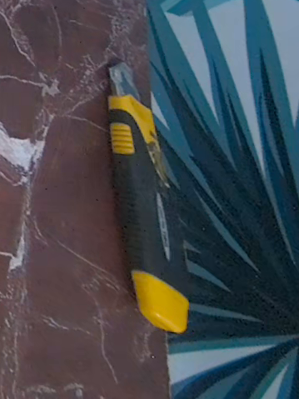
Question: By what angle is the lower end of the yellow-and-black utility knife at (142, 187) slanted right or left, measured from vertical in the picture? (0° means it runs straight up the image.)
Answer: 11° right.

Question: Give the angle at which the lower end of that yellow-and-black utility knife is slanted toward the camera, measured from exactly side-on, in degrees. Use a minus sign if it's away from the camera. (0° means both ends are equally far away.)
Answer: 5

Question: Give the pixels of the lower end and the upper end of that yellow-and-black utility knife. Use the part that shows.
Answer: (169, 331) and (119, 62)

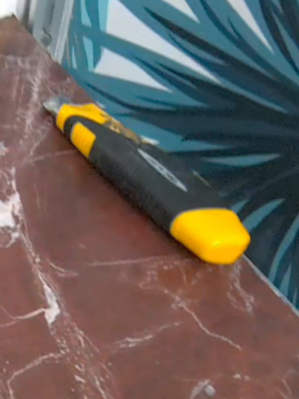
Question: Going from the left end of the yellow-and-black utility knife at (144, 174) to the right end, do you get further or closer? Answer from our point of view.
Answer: Closer.

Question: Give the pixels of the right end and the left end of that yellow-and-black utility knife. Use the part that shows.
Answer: (241, 256) and (52, 97)

